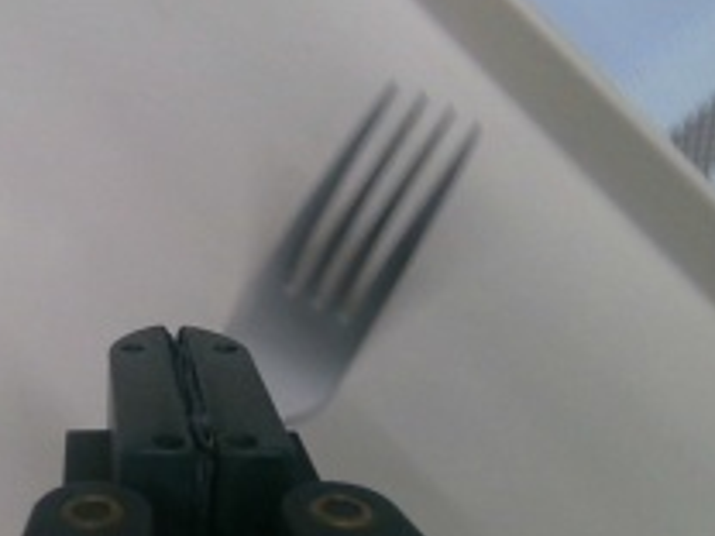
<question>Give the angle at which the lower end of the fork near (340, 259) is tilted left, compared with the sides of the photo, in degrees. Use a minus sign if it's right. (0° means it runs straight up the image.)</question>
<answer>32</answer>
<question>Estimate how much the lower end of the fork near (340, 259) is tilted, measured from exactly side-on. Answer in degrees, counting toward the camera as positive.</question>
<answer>20</answer>
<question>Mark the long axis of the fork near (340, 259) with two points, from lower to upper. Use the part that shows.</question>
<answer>(252, 400) and (437, 102)</answer>
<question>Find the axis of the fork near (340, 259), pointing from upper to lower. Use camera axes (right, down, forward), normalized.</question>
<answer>(-0.47, 0.82, -0.33)</answer>
